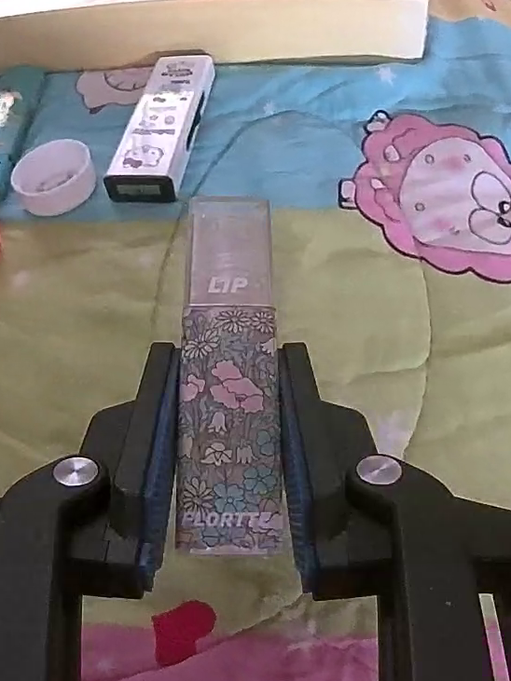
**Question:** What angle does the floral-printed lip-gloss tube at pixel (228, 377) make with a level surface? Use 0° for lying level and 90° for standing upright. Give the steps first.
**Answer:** Ends: upper (228, 198); lower (228, 555)
Axis, lower to upper (right, down, forward): (-0.02, -0.92, 0.38)
Up: (-0.06, -0.49, -0.87)
Result: 7 deg

